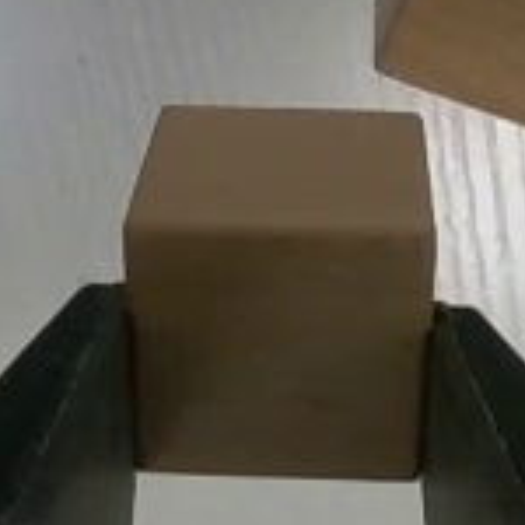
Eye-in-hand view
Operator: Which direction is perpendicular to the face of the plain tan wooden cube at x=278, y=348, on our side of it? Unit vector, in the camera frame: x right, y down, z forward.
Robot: x=-0.04, y=0.50, z=-0.87
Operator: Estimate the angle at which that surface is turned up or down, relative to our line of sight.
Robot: 33° down
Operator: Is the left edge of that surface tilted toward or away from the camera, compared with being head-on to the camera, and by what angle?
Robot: 2° away from the camera
